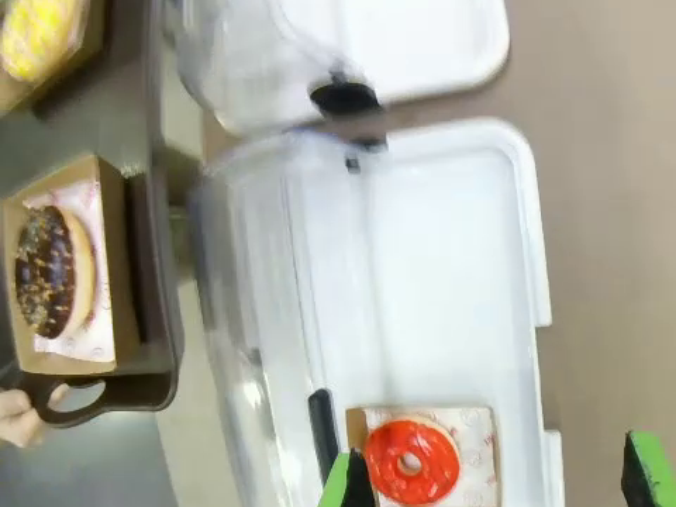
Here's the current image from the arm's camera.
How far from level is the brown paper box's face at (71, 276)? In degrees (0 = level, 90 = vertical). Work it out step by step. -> Normal (right, down, forward): (-0.38, 0.03, -0.92)
Up: (-0.37, 0.03, -0.93)
Result: 1°.
